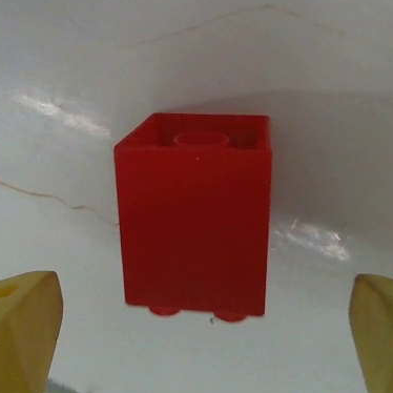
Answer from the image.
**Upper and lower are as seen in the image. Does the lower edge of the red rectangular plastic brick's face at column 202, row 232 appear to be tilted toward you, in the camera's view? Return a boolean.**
false

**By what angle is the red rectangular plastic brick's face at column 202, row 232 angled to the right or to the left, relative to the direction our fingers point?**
to the left by 7 degrees

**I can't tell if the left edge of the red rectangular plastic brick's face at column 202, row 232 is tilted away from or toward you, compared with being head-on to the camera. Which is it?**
away from me

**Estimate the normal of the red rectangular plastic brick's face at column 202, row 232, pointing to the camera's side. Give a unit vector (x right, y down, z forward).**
x=-0.15, y=0.36, z=-0.92

